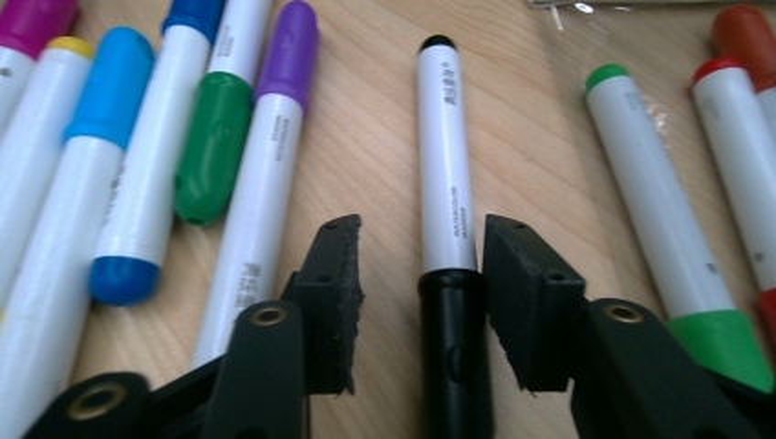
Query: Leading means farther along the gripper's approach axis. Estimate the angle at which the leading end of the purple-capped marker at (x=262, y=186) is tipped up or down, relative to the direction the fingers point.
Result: 46 degrees up.
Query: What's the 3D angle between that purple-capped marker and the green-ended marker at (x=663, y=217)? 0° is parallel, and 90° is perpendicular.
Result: 7 degrees.
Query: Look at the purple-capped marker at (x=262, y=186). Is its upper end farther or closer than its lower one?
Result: Farther.
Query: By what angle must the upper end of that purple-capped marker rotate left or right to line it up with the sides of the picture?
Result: Turn it 13 degrees left.
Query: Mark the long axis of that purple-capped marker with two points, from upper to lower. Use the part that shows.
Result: (x=306, y=3) and (x=219, y=369)
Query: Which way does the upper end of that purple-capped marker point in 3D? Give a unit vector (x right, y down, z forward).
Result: x=0.07, y=-0.90, z=0.43
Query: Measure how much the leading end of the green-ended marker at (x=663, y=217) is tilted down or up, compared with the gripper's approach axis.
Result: 45 degrees up.
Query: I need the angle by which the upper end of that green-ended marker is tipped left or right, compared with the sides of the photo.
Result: 23 degrees left.
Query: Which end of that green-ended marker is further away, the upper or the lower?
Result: Upper.
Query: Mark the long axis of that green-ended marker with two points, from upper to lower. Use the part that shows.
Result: (x=601, y=67) and (x=736, y=392)
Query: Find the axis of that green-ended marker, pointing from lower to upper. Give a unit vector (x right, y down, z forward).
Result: x=-0.05, y=-0.89, z=0.46
